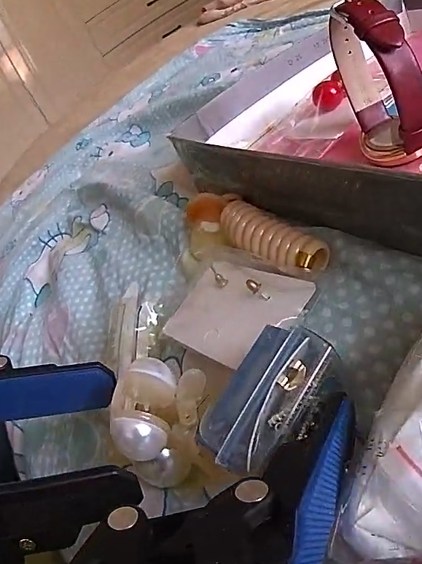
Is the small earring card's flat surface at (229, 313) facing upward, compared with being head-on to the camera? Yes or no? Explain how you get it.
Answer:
Normal (right, down, forward): (-0.64, -0.59, -0.49)
Result: yes
